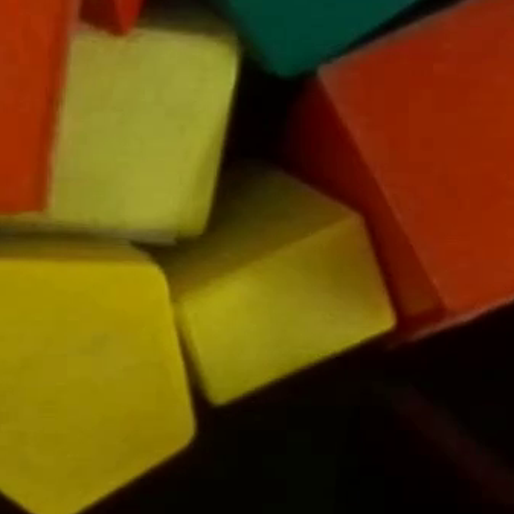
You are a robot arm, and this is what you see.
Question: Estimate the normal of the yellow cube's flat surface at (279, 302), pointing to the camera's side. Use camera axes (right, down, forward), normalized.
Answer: x=0.45, y=0.29, z=-0.84

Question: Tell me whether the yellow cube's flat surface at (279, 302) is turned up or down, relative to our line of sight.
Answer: down

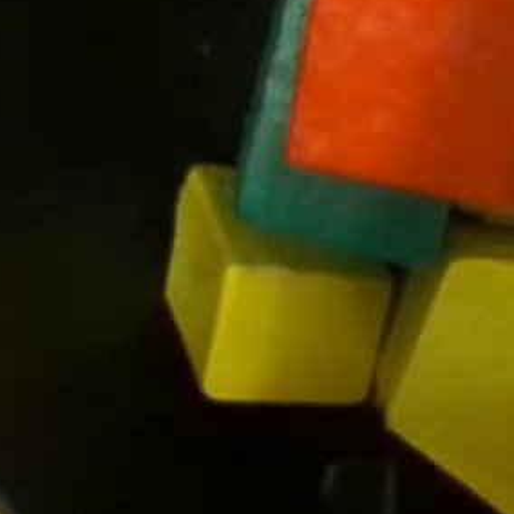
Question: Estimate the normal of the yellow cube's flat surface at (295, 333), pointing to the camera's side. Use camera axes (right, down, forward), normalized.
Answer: x=0.18, y=0.49, z=-0.85

